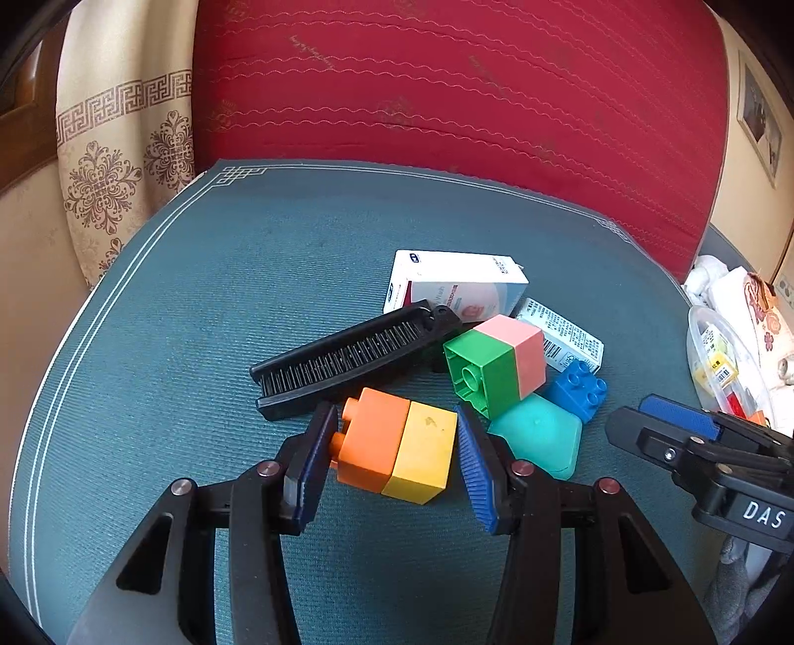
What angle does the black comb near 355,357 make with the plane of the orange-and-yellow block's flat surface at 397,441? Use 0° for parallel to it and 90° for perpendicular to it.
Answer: 11 deg.
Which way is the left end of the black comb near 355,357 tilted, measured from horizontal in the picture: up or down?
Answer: Down.
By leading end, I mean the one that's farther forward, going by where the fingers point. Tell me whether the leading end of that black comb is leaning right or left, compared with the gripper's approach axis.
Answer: Right.
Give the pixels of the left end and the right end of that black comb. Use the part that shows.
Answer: 253,399 and 457,314
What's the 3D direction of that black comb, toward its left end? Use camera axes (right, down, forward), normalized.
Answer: [-0.90, 0.37, -0.26]
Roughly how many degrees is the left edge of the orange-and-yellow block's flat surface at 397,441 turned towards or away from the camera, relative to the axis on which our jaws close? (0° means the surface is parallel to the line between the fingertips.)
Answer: 8 deg towards.
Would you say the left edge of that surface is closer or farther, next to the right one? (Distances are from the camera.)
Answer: Closer.
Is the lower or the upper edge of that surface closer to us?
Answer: Lower.
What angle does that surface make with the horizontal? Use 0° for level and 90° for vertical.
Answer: 5 deg.
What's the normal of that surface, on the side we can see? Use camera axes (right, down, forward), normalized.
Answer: [0.17, -0.63, -0.76]
